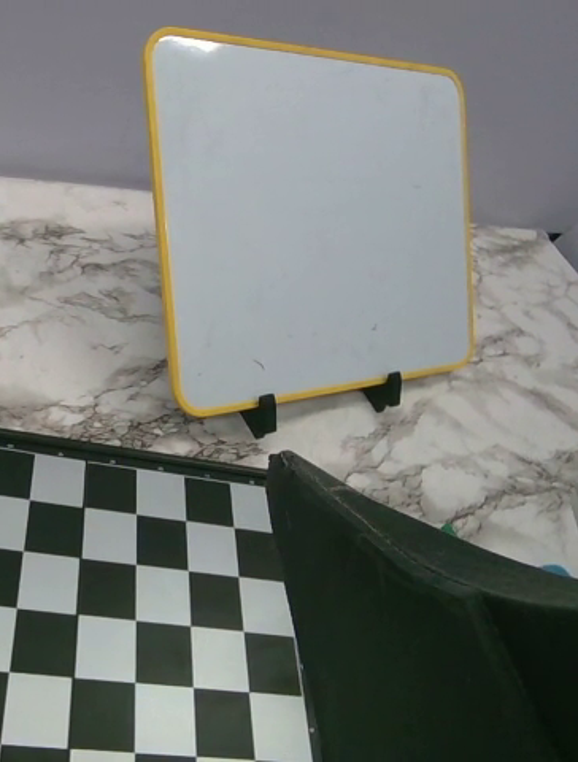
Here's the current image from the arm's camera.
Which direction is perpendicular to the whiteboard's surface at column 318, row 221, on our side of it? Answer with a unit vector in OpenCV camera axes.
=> x=0.67, y=0.06, z=-0.74
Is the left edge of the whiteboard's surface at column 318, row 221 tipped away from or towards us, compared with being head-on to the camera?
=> Towards.
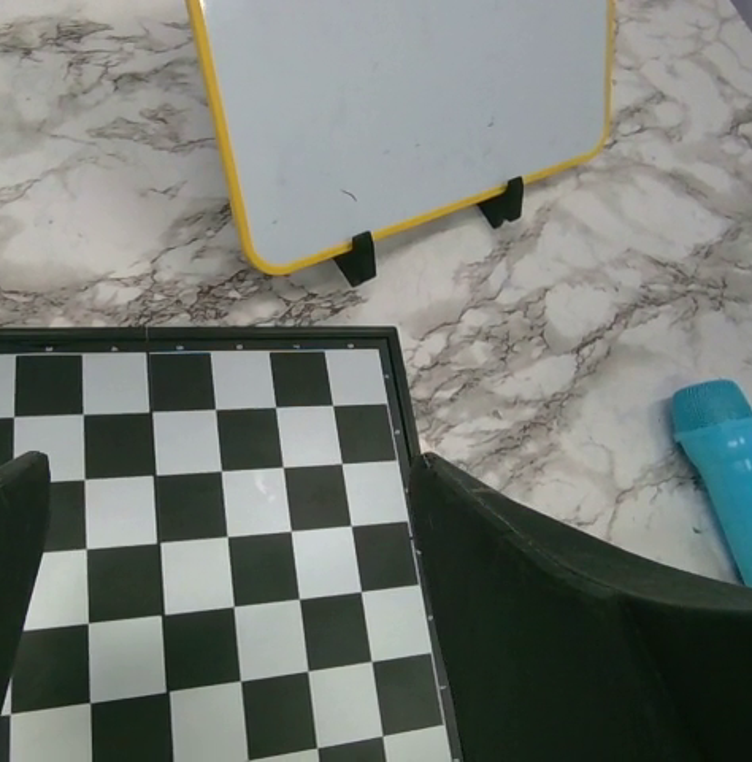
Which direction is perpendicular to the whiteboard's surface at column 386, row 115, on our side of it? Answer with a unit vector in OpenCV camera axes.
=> x=0.65, y=0.25, z=-0.71
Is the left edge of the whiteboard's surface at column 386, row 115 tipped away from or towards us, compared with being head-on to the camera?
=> Towards.
